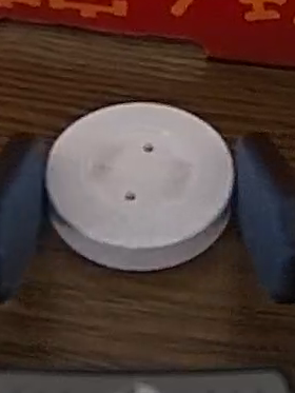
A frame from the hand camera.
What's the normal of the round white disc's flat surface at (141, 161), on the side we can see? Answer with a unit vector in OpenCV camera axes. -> [-0.02, -0.56, -0.83]
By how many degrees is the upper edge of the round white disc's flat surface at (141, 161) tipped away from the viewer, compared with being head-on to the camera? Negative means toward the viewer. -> 36
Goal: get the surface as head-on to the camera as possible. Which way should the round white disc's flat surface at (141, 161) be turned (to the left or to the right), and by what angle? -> turn it to the right by 2°
